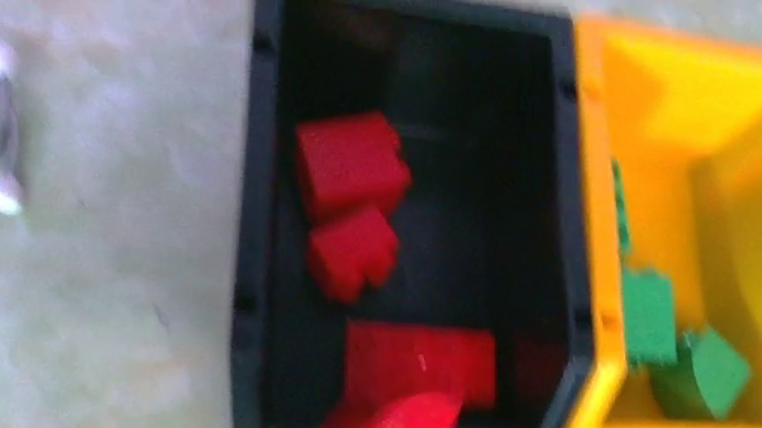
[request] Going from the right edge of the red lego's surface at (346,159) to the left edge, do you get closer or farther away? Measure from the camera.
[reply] closer
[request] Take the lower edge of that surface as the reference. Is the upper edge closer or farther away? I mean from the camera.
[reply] farther away
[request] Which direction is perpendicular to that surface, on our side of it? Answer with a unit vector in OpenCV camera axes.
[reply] (0.20, -0.40, -0.90)
